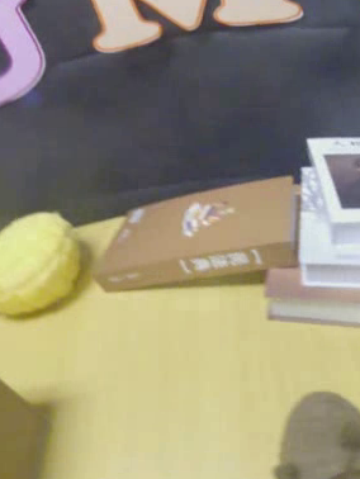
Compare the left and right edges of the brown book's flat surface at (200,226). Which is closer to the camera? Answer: The right edge.
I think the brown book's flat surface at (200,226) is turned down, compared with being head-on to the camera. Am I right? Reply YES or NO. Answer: NO
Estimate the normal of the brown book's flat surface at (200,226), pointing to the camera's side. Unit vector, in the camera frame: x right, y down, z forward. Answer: x=-0.40, y=-0.79, z=-0.47
